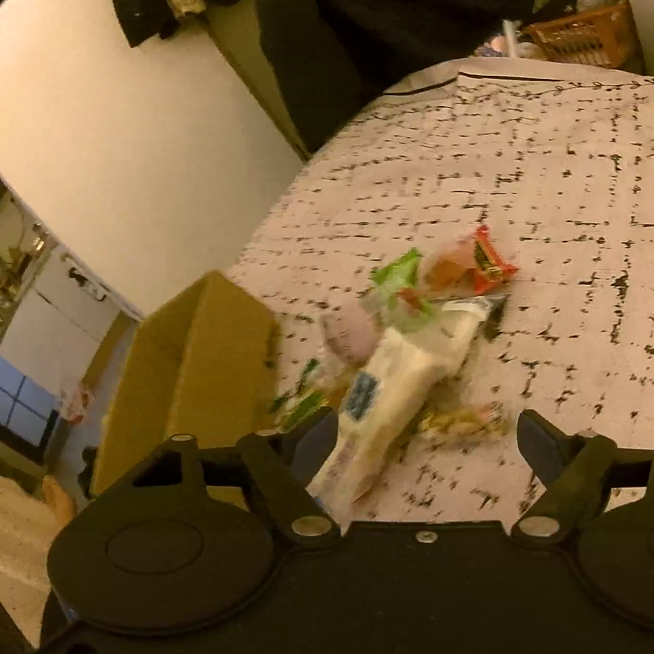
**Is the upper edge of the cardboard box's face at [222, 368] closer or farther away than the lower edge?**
farther away

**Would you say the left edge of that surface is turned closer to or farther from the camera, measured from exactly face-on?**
closer

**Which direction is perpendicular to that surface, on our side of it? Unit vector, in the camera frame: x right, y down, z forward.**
[0.78, -0.38, -0.50]

